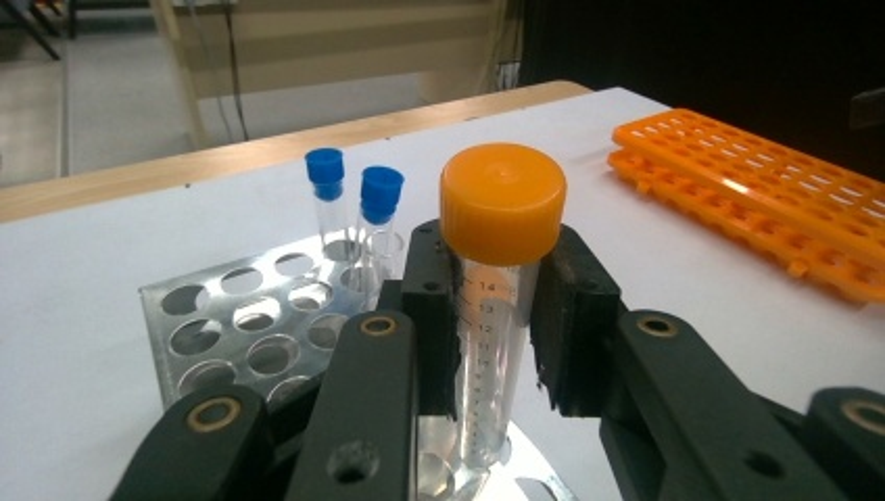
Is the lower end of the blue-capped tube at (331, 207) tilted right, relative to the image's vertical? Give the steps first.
Ends: lower (340, 263); upper (321, 148)
Result: yes

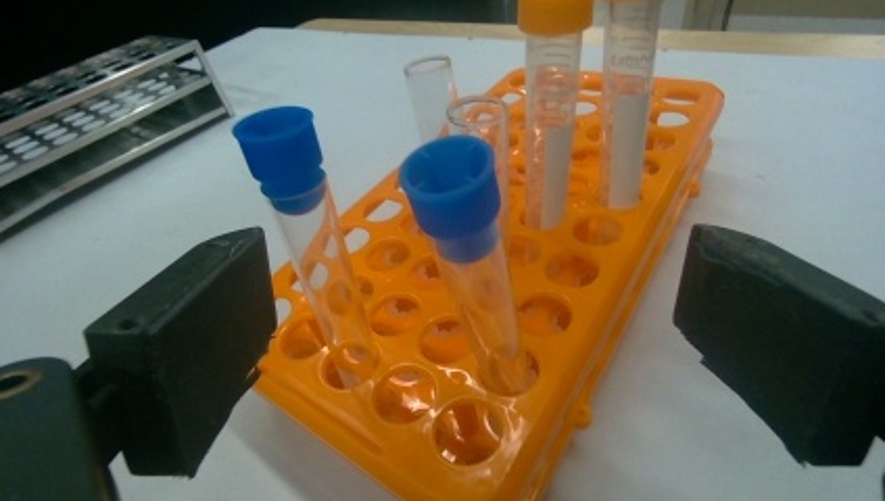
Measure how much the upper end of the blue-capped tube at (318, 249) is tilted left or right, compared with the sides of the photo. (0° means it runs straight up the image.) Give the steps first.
Ends: upper (269, 109); lower (365, 381)
Result: left by 19 degrees

